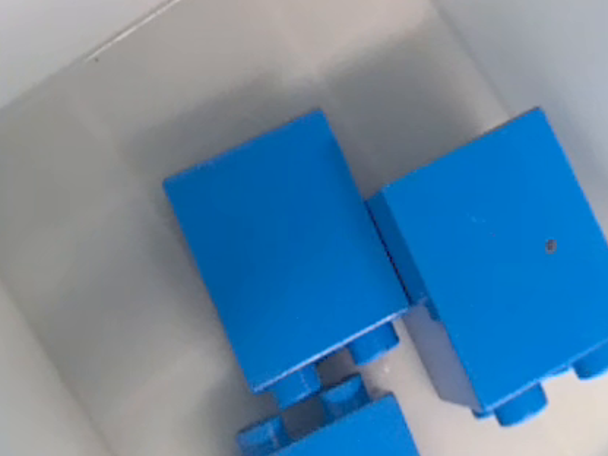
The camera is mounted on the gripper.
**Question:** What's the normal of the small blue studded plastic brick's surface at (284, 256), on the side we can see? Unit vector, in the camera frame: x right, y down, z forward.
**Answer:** [0.03, -0.09, -1.00]

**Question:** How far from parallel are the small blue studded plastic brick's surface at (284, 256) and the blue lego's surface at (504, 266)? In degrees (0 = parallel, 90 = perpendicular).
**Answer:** 2°.

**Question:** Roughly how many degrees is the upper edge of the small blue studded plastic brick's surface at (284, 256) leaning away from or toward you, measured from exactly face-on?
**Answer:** Away from me by 4°.

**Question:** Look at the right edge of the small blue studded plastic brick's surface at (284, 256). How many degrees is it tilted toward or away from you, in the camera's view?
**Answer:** 0°.

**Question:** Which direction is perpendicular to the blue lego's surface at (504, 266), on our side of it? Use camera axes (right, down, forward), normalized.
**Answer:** [0.02, -0.12, -0.99]

